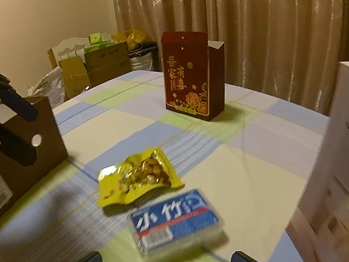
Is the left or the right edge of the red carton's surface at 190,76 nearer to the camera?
the right edge
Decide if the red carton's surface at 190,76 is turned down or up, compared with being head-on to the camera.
down
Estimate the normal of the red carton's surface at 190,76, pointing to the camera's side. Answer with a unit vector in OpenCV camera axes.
[-0.63, 0.41, -0.67]
